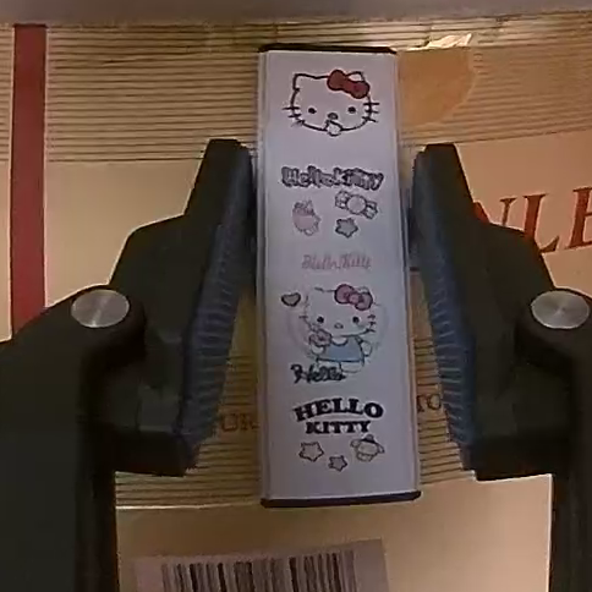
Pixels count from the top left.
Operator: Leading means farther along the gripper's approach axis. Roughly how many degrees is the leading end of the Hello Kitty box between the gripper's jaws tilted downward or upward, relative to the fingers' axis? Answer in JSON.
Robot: {"direction": "up", "degrees": 44}
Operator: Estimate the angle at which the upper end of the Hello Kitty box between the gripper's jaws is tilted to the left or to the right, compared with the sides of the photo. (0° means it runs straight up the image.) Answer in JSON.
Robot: {"direction": "left", "degrees": 3}
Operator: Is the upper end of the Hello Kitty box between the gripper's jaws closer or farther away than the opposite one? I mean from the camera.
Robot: Farther away
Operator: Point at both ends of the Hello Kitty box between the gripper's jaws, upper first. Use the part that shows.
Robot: (323, 45) and (349, 505)
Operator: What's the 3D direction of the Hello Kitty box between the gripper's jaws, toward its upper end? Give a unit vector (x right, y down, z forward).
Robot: x=-0.04, y=-0.99, z=0.10
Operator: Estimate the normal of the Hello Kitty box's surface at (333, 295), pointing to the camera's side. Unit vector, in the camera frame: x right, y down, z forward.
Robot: x=0.08, y=-0.11, z=-0.99
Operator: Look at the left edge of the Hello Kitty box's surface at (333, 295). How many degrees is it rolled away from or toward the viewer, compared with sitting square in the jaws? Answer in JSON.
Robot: {"direction": "toward", "degrees": 7}
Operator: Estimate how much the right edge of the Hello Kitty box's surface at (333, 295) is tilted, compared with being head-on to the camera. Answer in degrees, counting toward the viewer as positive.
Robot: -7
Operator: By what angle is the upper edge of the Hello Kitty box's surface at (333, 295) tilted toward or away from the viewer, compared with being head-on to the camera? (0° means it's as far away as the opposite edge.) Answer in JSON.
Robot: {"direction": "away", "degrees": 6}
